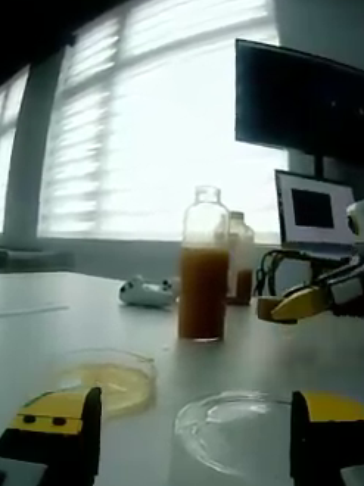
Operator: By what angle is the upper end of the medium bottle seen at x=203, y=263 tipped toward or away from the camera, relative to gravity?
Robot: 2 degrees away
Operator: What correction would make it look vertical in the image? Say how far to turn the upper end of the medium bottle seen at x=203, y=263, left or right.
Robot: Turn it 2 degrees left
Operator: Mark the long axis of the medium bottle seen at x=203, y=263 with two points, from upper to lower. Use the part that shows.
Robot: x=204, y=186 and x=200, y=340
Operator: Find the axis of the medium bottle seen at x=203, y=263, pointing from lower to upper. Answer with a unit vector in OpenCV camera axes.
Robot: x=0.03, y=-1.00, z=0.05
